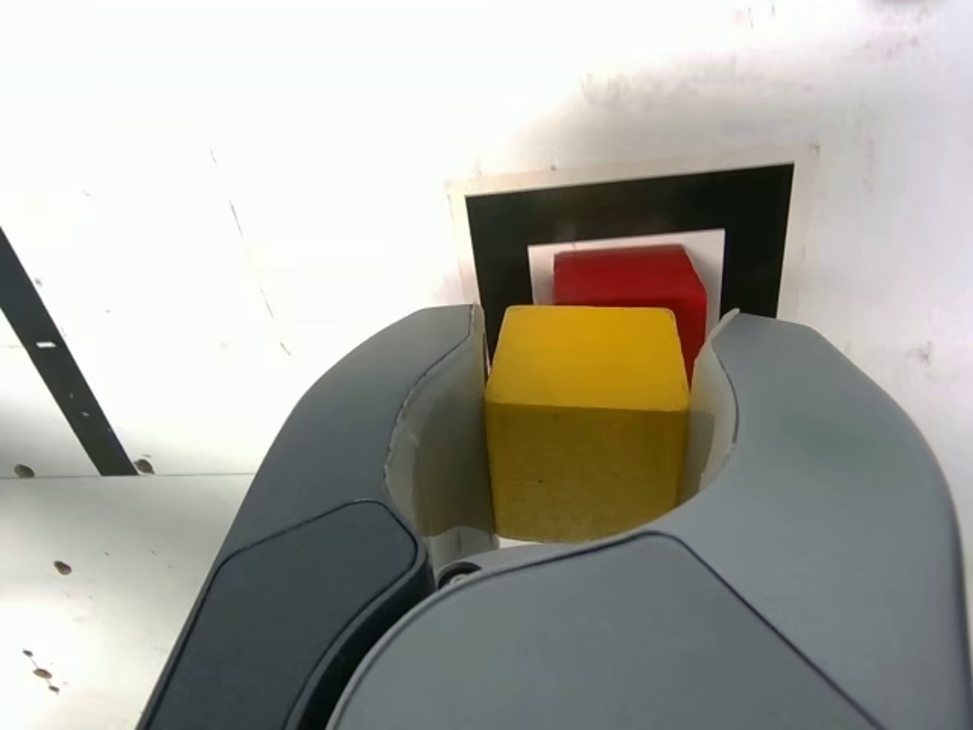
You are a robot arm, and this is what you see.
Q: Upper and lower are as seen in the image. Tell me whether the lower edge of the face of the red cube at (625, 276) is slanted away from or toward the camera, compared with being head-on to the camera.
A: Toward the camera.
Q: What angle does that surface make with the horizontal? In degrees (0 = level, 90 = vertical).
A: 89°.
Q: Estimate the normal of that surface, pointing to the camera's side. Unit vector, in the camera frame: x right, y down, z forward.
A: x=-0.10, y=-0.88, z=-0.47
